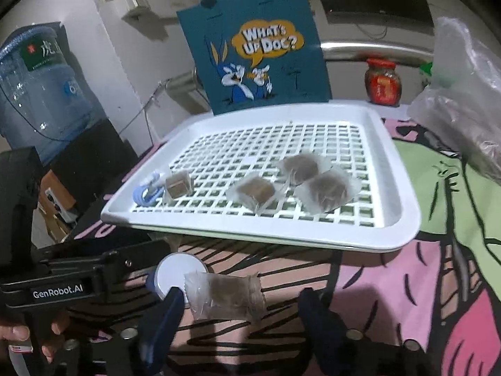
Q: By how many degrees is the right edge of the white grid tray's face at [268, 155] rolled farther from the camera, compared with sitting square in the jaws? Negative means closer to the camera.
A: -17
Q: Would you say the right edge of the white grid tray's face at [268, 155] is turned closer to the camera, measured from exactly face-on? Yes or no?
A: Yes.
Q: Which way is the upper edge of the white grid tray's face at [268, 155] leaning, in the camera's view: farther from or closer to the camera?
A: Farther.
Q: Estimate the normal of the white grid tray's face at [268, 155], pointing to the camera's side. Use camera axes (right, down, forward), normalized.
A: [-0.25, -0.78, -0.57]
